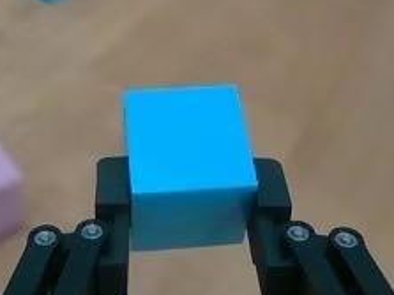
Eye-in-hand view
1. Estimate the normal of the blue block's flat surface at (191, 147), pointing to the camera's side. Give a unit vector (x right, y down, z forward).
x=0.07, y=-0.56, z=-0.82
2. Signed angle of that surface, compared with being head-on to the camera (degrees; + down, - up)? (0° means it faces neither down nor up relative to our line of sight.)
-34
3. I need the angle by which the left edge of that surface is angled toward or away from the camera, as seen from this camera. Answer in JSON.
{"direction": "toward", "degrees": 5}
